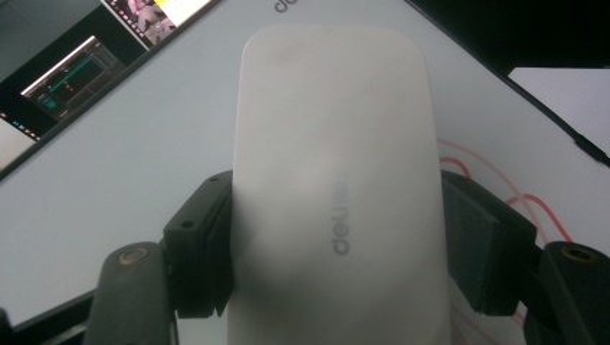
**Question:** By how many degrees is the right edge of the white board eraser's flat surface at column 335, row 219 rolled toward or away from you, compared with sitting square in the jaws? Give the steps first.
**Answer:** Normal (right, down, forward): (0.02, -0.22, -0.97)
Line between the fingertips: (1.00, 0.00, 0.00)
Result: Away from me by 1 degree

